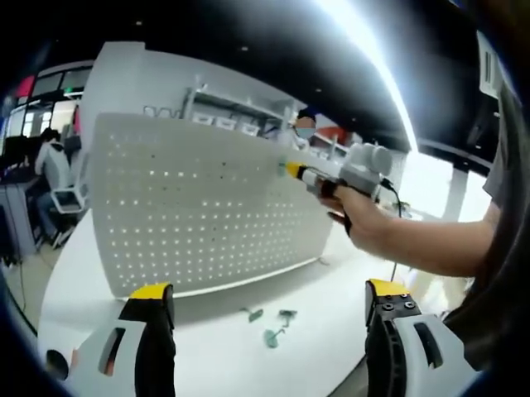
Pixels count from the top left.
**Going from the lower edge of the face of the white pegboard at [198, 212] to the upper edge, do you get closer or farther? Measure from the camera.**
Closer

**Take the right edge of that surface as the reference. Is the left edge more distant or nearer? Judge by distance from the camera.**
Nearer

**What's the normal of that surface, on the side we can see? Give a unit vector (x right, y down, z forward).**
x=0.59, y=0.30, z=-0.75

